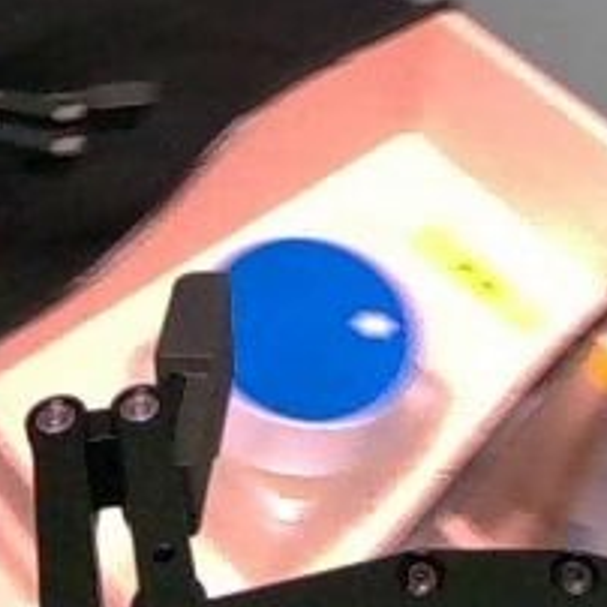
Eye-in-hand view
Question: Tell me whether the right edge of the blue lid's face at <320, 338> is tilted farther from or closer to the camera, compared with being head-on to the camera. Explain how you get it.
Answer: Normal (right, down, forward): (0.16, -0.56, -0.81)
Result: Farther.

